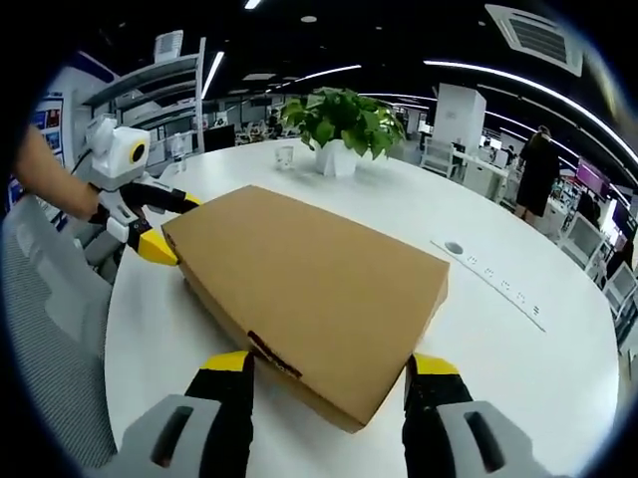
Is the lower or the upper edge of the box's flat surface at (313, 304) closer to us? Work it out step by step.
Normal (right, down, forward): (0.01, -0.83, -0.56)
Result: the lower edge
